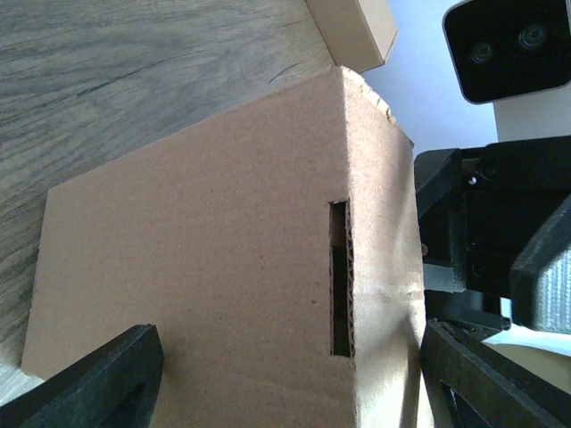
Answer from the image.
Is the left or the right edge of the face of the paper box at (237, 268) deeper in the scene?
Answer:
Left
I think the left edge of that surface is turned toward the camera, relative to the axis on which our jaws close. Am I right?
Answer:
No
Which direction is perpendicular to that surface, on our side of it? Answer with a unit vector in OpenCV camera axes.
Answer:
[-0.62, -0.16, -0.77]
